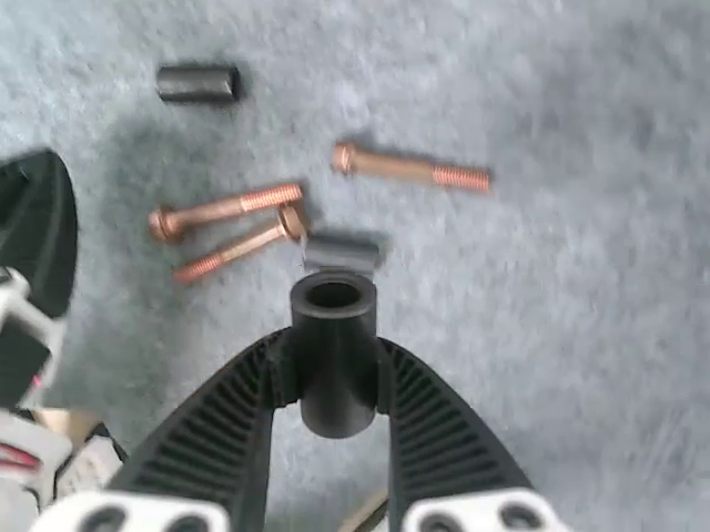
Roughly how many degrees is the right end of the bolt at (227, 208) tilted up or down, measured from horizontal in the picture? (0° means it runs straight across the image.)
15° up.
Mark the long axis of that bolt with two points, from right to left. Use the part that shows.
(300, 189) and (149, 228)
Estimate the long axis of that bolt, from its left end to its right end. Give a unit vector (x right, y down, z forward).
x=0.97, y=-0.25, z=-0.05
